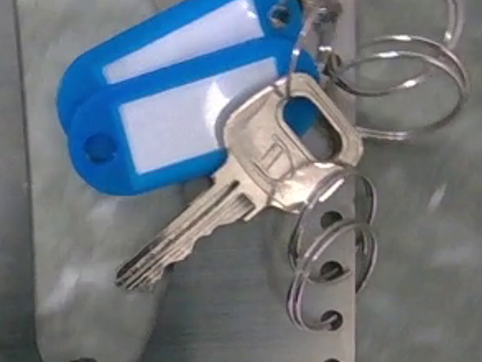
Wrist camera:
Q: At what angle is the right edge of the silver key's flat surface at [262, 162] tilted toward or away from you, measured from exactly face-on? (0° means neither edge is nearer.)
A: away from me by 6 degrees
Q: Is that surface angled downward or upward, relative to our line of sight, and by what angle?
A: downward by 8 degrees
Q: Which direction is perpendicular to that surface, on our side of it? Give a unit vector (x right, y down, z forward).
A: (0.08, 0.16, -0.98)
